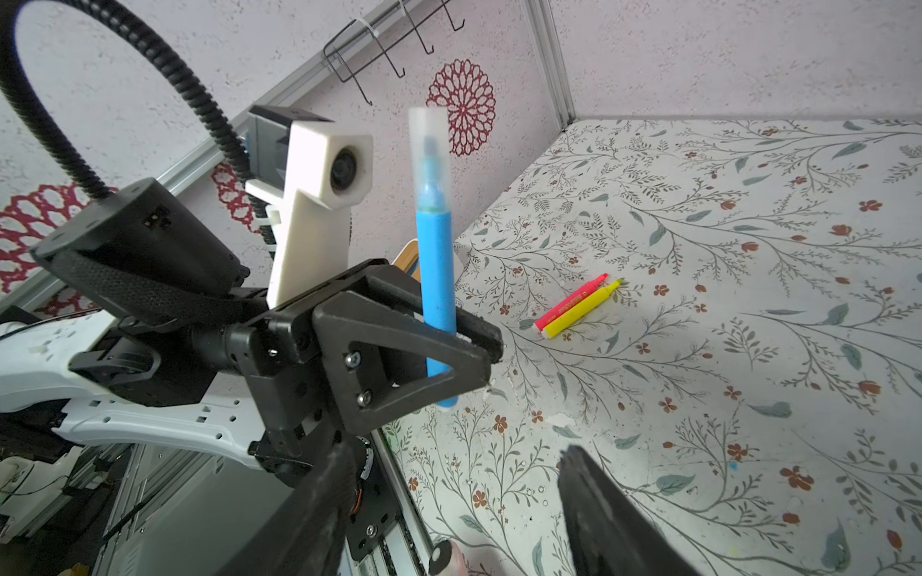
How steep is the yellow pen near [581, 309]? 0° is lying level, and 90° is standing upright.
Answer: 0°
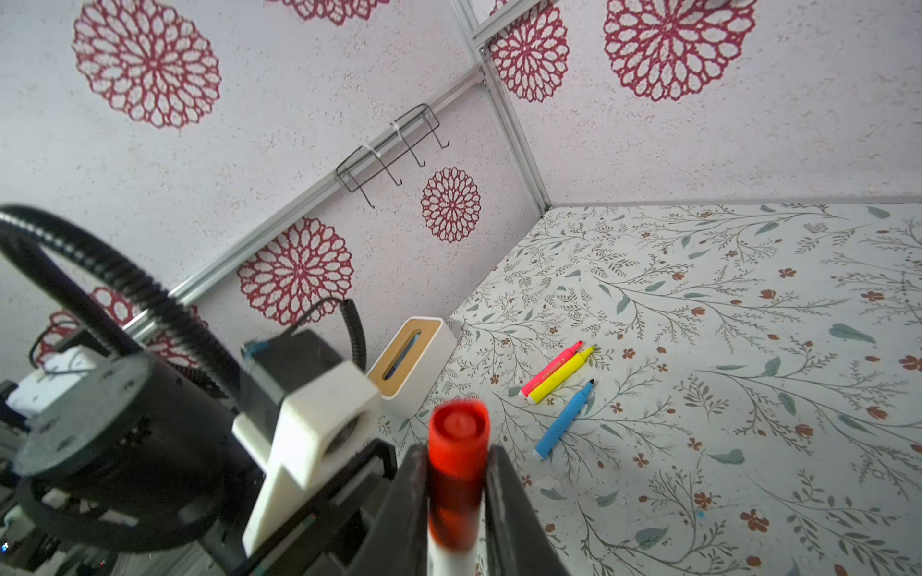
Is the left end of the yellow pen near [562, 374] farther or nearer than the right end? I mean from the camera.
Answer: Nearer
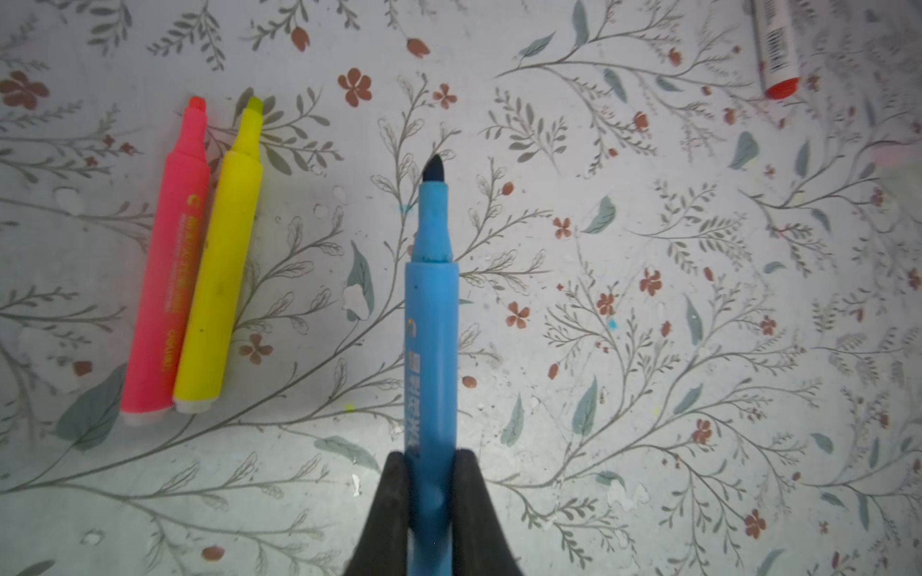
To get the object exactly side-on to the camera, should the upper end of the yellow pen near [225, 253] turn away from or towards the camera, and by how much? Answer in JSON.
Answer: {"turn": "towards", "degrees": 5}
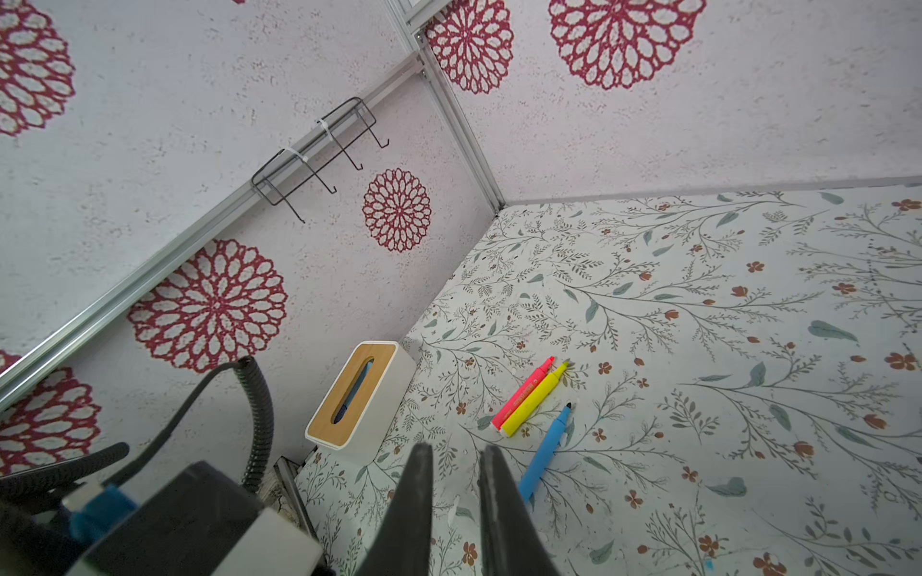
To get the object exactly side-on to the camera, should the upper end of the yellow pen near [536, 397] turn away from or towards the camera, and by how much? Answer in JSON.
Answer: {"turn": "towards", "degrees": 7}
